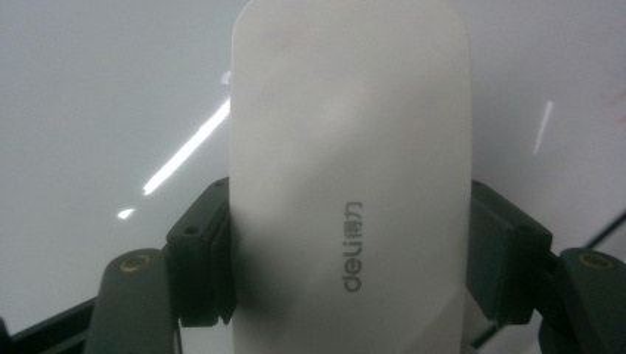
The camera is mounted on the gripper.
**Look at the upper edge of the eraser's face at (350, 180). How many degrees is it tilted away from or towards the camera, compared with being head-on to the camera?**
0°.

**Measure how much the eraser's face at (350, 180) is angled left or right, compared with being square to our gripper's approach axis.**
0°.

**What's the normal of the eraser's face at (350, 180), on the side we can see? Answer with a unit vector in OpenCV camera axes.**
[0.00, 0.00, -1.00]

